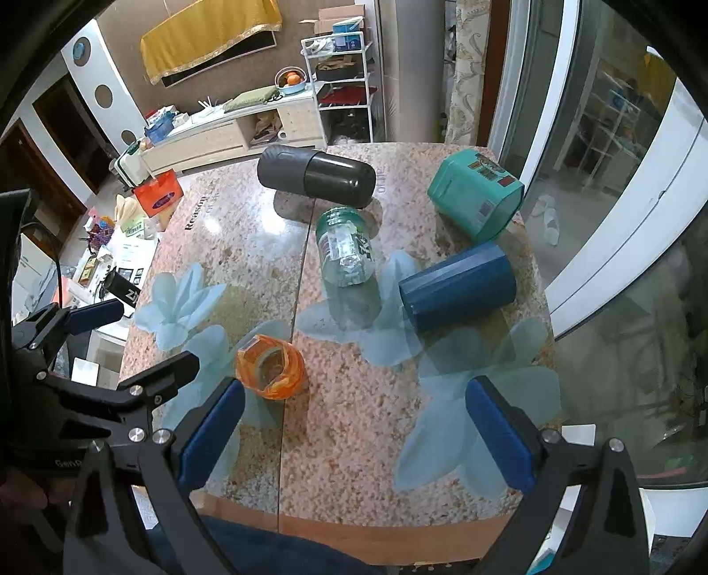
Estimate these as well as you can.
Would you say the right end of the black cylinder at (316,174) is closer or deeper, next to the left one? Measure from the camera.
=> closer
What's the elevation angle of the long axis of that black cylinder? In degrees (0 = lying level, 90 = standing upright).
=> 7 degrees
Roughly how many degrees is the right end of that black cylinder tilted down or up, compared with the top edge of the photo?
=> down by 14 degrees
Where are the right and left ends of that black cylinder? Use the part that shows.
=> (373,190) and (258,162)
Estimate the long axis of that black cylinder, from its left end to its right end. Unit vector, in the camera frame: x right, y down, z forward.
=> [0.91, 0.37, -0.17]
